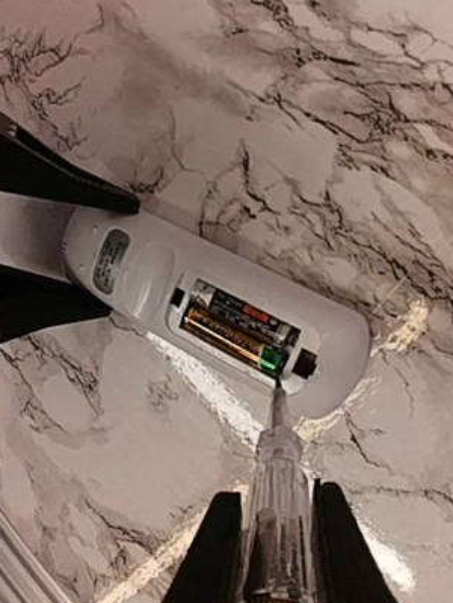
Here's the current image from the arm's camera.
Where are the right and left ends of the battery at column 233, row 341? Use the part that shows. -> column 283, row 368 and column 184, row 314
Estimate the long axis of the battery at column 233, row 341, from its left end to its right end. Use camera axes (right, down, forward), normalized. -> (0.83, 0.43, -0.36)
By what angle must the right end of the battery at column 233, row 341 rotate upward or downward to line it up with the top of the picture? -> turn it up by 28°
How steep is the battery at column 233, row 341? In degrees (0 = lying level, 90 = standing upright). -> 0°
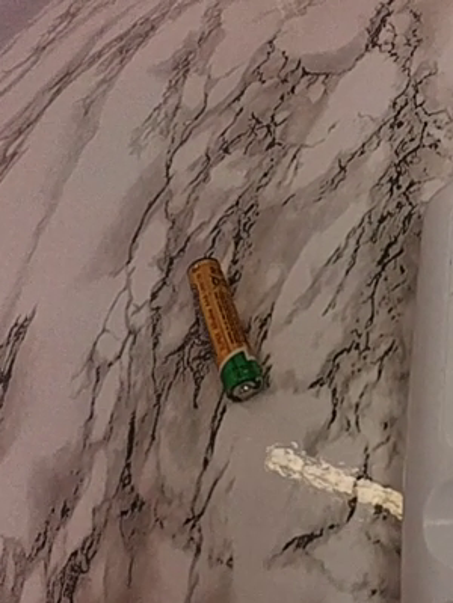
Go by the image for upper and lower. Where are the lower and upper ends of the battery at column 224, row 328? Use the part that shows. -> column 249, row 397 and column 202, row 258
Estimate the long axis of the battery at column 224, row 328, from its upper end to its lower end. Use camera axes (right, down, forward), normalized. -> (0.27, 0.73, -0.63)
